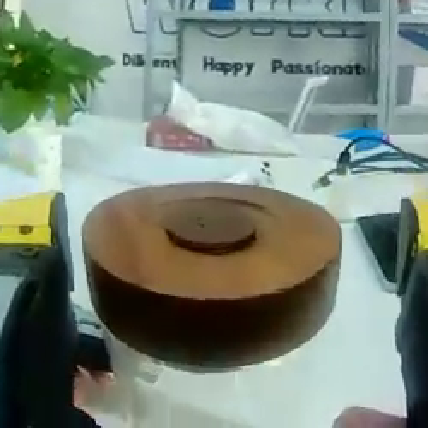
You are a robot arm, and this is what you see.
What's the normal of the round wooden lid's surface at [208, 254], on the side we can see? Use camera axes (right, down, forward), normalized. (0.01, -0.87, -0.49)
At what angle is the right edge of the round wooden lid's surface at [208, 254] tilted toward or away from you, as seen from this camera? 0°
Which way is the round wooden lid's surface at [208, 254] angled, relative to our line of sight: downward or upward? up
